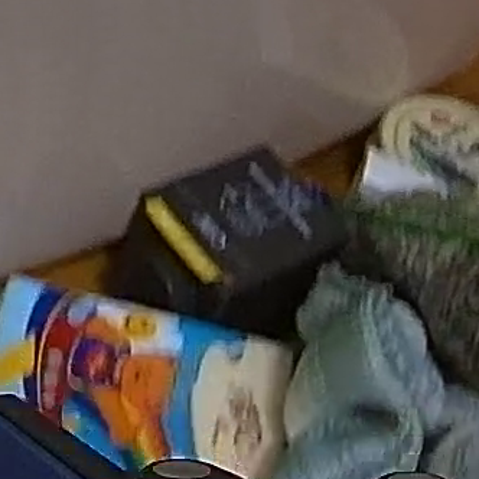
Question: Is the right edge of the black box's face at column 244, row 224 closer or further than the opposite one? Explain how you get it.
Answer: Normal (right, down, forward): x=0.32, y=-0.64, z=-0.69
Result: further

